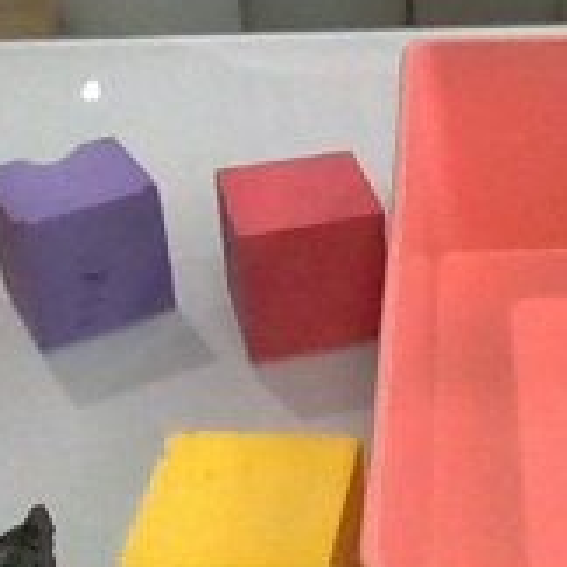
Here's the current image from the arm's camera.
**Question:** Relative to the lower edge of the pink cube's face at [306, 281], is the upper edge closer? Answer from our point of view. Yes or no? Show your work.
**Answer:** Normal (right, down, forward): x=0.12, y=0.55, z=-0.83
Result: Yes.

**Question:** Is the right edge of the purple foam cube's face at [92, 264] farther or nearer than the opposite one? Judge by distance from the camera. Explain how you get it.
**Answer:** Normal (right, down, forward): x=0.42, y=0.48, z=-0.77
Result: Farther.

